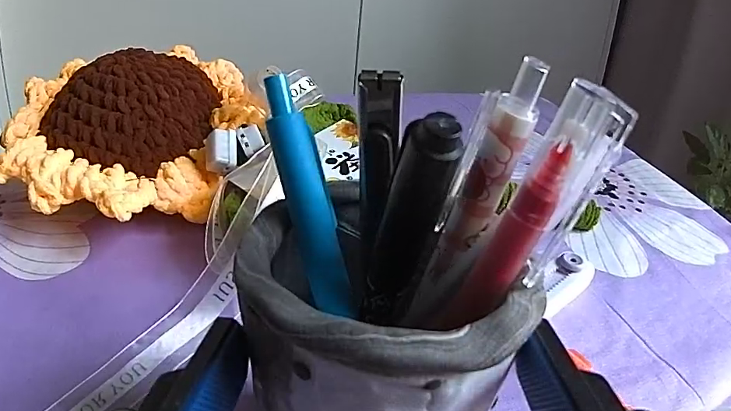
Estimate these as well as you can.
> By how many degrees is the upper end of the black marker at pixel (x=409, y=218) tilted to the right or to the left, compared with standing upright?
to the right by 9 degrees
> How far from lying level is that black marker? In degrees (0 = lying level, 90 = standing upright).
81 degrees
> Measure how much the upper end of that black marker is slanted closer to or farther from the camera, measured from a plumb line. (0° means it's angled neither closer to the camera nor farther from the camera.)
closer to the camera by 2 degrees
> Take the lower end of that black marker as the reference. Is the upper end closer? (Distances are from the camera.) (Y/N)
Y
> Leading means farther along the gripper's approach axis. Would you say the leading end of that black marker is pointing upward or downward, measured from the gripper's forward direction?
downward
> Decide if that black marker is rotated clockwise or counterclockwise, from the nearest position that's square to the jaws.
clockwise
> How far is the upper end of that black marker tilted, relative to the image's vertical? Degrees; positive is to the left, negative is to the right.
-19
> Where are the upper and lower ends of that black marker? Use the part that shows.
(x=445, y=113) and (x=372, y=323)
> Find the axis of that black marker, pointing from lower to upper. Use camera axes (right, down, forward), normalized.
(0.22, -0.80, -0.56)
